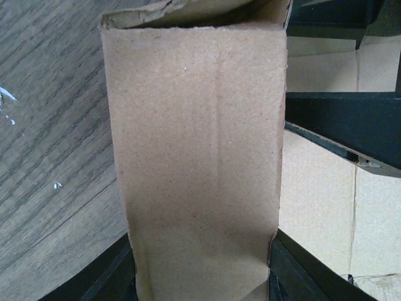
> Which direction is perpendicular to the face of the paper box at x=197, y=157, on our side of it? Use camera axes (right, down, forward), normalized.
[0.07, 0.20, -0.98]
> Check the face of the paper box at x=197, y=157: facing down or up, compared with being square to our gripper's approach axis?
up
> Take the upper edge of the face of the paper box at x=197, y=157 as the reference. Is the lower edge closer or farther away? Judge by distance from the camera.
farther away
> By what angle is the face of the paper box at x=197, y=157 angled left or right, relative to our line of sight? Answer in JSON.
{"direction": "right", "degrees": 3}
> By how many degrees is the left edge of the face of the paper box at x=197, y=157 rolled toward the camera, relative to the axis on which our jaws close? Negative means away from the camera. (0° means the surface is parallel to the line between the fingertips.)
5
